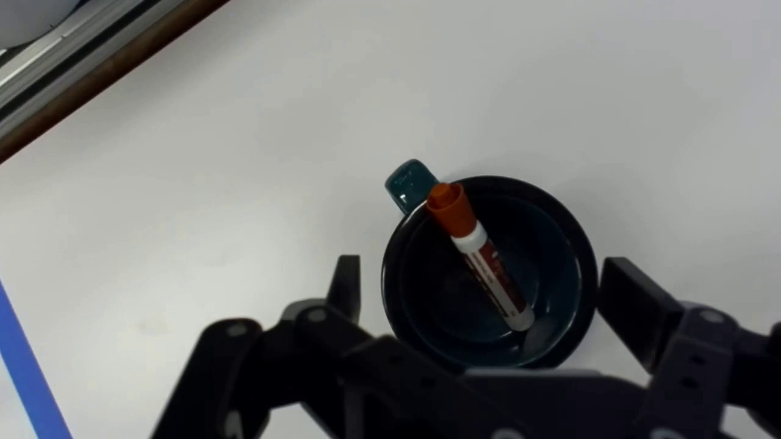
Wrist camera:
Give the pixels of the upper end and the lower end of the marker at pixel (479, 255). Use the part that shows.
(436, 185) and (526, 329)
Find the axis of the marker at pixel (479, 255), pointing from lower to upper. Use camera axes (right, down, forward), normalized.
(-0.50, -0.67, -0.54)
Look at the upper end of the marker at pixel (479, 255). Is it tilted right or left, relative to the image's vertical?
left
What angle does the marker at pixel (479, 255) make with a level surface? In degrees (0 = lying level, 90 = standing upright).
45 degrees
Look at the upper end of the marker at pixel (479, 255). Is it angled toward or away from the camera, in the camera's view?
toward
